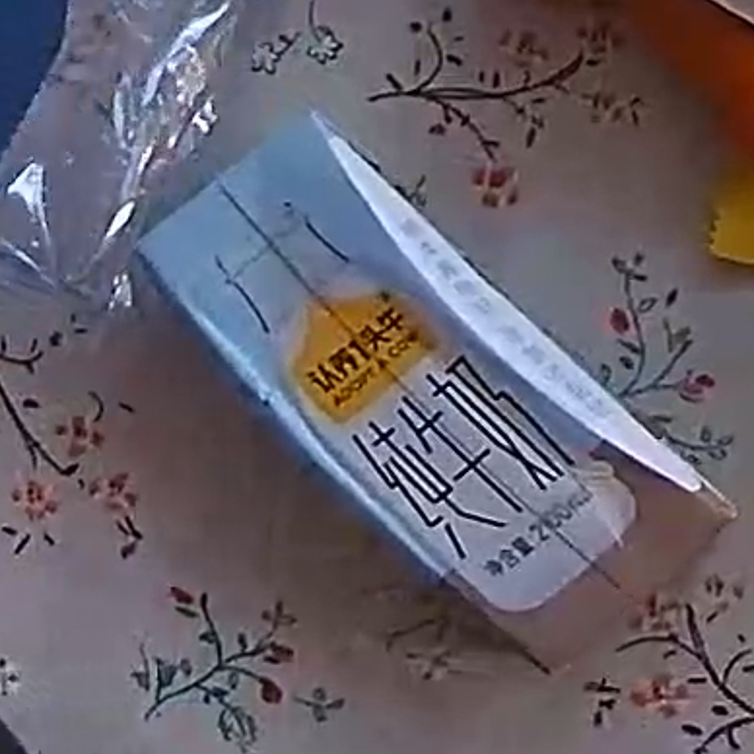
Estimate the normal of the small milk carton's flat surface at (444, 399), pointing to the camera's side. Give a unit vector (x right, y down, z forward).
(-0.20, -0.02, -0.98)
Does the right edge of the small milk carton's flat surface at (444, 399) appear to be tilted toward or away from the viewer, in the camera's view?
toward
